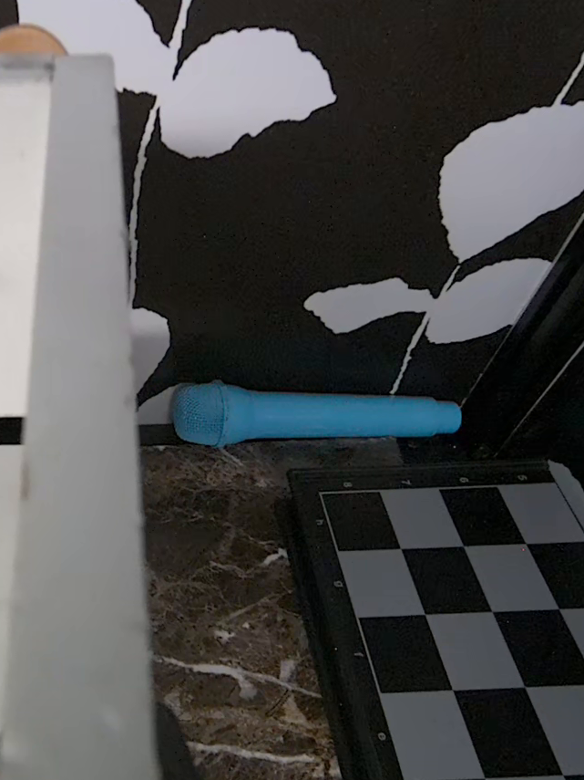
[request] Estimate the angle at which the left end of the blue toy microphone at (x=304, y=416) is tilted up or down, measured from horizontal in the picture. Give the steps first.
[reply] Ends: left (x=170, y=414); right (x=460, y=418)
Result: Up by 1°.
